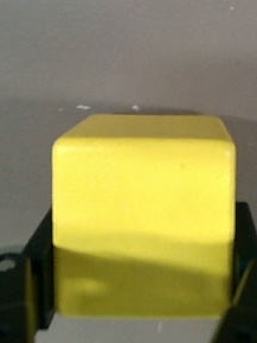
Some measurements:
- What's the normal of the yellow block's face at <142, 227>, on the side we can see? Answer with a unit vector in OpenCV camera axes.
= [-0.07, 0.22, -0.97]
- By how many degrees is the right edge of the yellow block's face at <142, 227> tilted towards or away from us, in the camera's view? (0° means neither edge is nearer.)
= towards by 2°
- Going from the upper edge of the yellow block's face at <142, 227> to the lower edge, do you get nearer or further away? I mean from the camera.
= further away
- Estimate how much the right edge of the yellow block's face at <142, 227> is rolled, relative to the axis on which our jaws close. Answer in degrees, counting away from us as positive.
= 2
